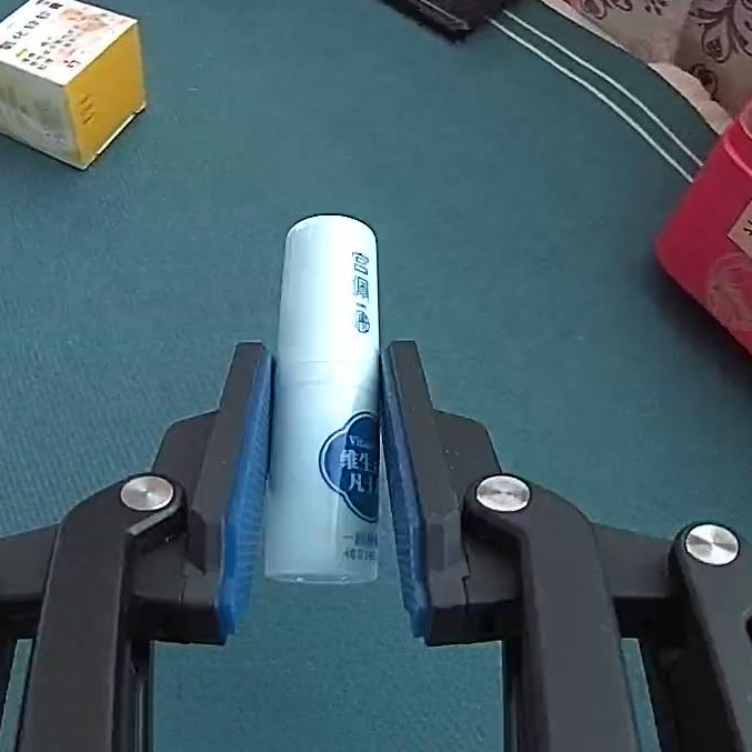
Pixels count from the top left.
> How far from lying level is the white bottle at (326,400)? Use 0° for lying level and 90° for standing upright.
3 deg
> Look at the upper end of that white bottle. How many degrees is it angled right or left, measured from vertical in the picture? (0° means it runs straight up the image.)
3 deg right
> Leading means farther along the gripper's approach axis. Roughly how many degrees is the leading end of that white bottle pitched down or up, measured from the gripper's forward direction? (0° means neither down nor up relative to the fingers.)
35 deg up
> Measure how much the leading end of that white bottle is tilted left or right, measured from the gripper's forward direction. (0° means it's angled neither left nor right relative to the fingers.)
3 deg right
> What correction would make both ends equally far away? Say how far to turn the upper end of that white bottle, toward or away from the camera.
turn it 23 deg toward the camera
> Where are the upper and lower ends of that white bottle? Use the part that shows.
(335,214) and (317,585)
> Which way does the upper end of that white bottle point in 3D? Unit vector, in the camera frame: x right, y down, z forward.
x=0.01, y=-0.91, z=0.40
